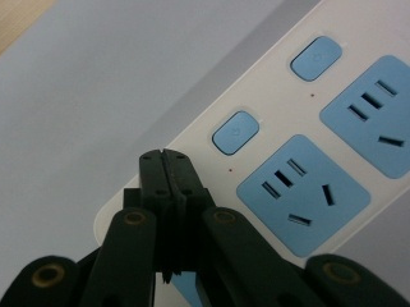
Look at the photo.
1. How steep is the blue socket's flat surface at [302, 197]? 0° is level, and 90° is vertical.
1 degree
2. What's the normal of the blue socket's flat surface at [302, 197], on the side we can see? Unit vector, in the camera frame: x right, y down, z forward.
[0.00, -0.12, -0.99]
